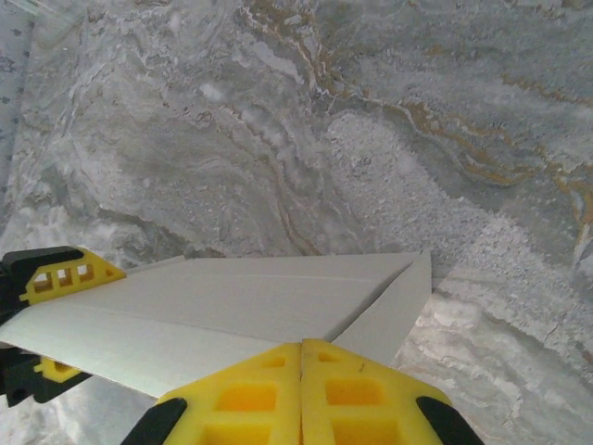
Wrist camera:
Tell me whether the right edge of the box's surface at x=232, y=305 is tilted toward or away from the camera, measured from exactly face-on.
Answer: toward the camera
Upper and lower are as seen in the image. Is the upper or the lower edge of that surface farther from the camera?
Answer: the upper edge
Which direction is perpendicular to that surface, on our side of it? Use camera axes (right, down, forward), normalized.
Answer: (-0.13, -0.99, -0.10)
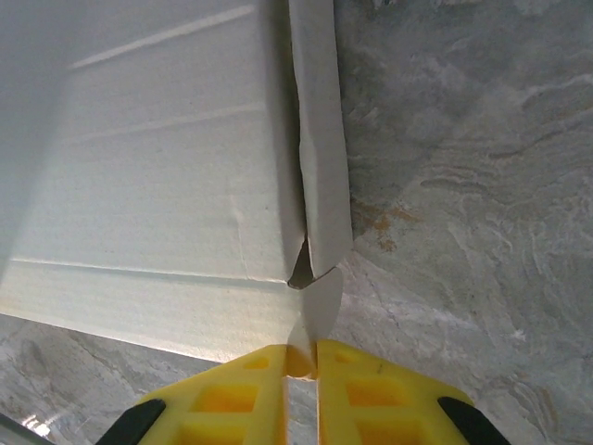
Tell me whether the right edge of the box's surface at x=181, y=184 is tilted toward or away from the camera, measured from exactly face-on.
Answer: toward the camera
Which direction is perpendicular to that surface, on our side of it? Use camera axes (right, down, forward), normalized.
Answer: (-0.45, 0.11, -0.88)
